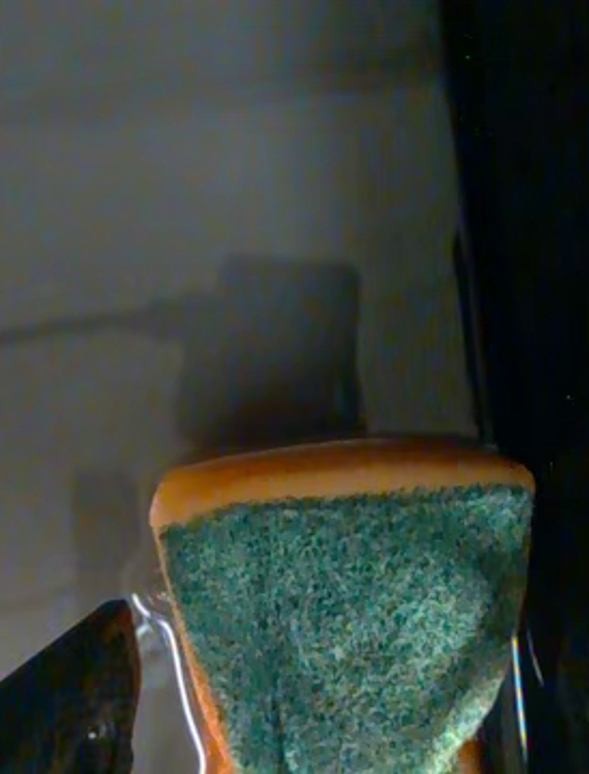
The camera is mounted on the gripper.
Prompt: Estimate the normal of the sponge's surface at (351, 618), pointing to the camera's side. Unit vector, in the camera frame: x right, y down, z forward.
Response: (-0.01, 0.12, -0.99)

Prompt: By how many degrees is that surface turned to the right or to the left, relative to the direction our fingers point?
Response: 5° to the right

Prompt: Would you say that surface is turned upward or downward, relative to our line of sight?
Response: Downward

